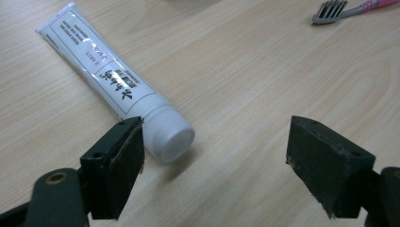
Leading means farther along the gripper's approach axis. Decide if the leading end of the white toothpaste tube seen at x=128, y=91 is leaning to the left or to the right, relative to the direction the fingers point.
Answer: To the left
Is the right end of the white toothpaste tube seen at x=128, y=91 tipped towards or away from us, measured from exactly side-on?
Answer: Towards us
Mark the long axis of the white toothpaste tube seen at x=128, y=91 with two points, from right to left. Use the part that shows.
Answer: x=187, y=150 and x=51, y=16
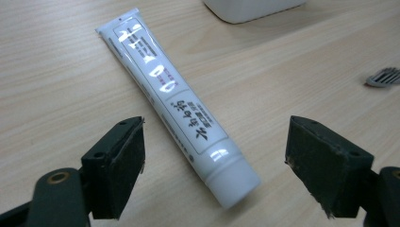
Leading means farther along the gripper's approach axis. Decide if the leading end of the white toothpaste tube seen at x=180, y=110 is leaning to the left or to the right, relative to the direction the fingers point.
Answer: To the left
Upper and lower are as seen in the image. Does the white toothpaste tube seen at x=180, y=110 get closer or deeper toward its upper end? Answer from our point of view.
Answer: Deeper
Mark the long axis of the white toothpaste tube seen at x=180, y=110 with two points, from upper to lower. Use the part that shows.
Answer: x=114, y=17 and x=243, y=197
